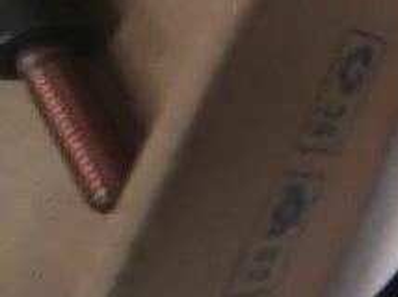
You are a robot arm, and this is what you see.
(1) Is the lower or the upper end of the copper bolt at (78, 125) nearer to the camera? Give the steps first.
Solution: Ends: upper (36, 44); lower (120, 205)
Axis, lower to upper (right, down, forward): [-0.44, -0.83, 0.34]
Result: The lower end.
